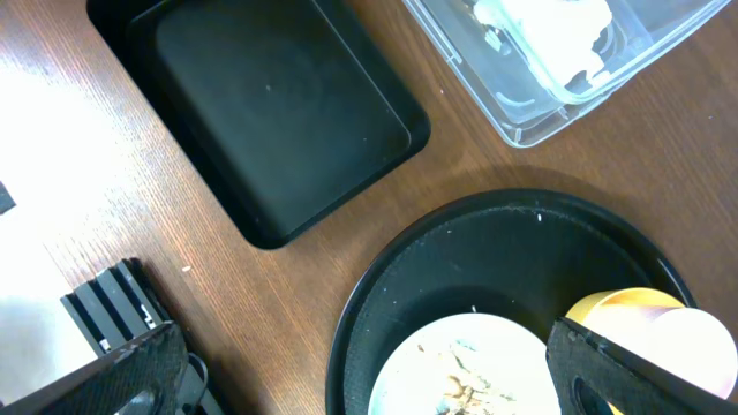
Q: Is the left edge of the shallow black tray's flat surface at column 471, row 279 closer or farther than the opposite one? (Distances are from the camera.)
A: Closer
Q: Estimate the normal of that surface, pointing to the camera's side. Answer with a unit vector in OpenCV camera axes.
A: x=0.07, y=-0.05, z=-1.00
